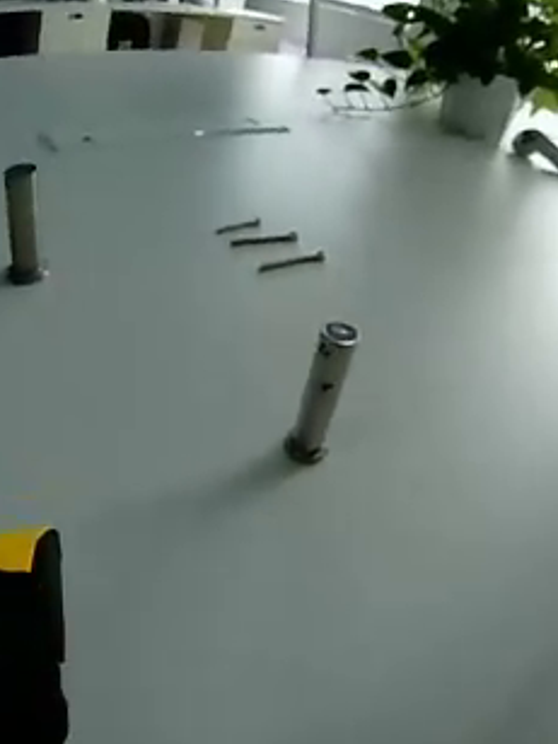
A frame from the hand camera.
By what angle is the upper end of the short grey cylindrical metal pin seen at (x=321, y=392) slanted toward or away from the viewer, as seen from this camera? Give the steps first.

Ends: upper (x=344, y=323); lower (x=299, y=462)
Axis, lower to upper (right, down, forward): [0.18, -0.72, -0.67]
Result: Toward by 44°

